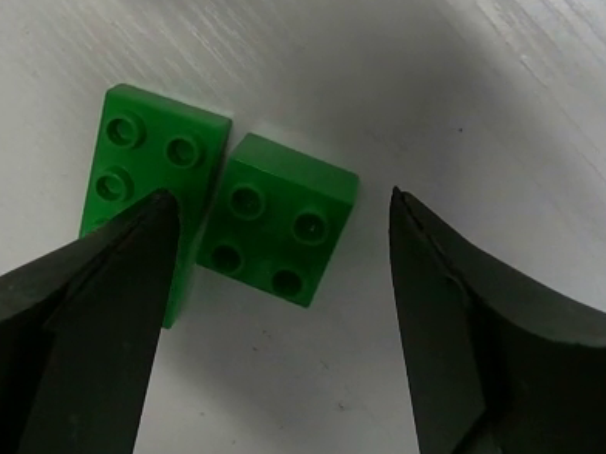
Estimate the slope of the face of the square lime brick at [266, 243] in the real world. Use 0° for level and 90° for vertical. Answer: 2 degrees
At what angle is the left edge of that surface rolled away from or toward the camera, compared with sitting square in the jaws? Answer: 9 degrees away from the camera
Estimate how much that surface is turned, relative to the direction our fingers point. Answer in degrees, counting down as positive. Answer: -35
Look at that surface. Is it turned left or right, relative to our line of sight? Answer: left
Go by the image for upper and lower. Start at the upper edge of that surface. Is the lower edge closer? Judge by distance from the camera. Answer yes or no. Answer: no
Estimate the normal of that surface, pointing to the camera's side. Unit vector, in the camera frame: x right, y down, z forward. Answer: (-0.17, 0.41, -0.90)
